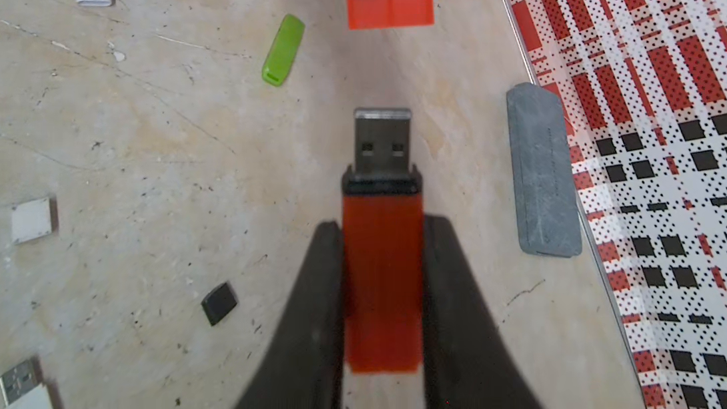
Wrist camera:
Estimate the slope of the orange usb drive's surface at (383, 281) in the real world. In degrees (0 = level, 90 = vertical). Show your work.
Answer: Normal (right, down, forward): x=-0.04, y=0.38, z=-0.92
Up: x=0.57, y=-0.09, z=-0.82
Result: 46 degrees.
